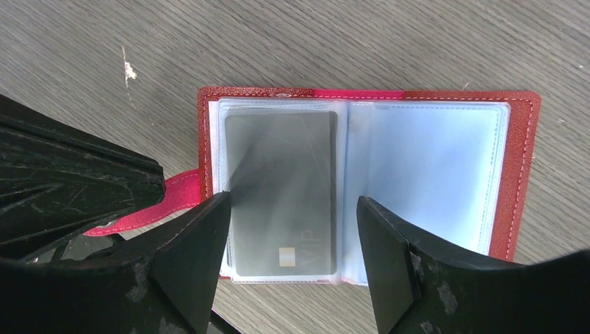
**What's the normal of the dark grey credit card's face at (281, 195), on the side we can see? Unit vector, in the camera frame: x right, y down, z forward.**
(-0.05, 0.19, -0.98)

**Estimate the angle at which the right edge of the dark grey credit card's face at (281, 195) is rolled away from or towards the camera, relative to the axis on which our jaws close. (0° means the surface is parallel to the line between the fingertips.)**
2 degrees towards the camera.

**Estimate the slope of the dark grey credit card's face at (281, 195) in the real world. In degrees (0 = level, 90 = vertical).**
11 degrees.

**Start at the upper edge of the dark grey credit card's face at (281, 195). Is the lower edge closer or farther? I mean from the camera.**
Farther.

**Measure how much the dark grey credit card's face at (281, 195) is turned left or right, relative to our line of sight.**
5 degrees left.

